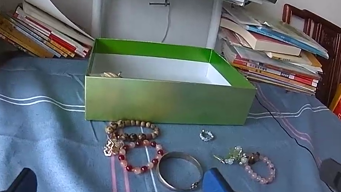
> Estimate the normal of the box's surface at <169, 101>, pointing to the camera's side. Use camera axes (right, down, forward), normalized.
x=0.22, y=0.49, z=-0.84
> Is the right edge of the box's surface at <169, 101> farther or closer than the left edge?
farther
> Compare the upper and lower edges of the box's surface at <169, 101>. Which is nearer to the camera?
the upper edge
